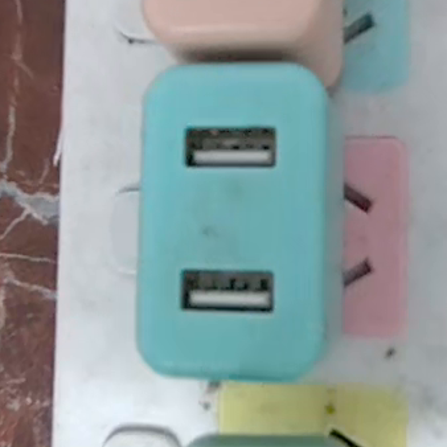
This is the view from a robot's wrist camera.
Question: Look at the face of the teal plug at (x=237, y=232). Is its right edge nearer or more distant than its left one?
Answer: Nearer.

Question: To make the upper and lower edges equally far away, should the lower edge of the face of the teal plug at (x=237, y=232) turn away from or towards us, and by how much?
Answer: Turn it away from us by 1 degree.

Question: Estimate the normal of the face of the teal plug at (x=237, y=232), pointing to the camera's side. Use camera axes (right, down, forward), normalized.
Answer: x=-0.18, y=-0.03, z=-0.98

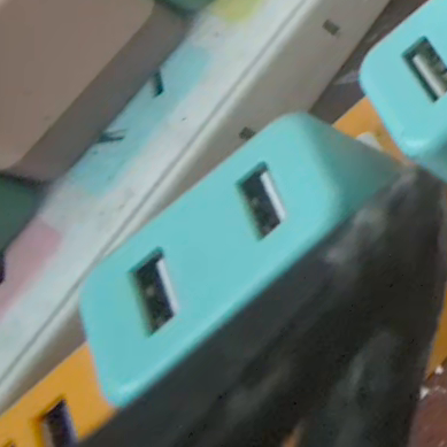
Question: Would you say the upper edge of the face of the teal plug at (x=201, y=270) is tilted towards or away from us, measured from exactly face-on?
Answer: Away from us.

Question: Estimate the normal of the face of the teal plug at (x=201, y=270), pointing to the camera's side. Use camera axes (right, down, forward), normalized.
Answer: x=-0.60, y=-0.24, z=-0.77

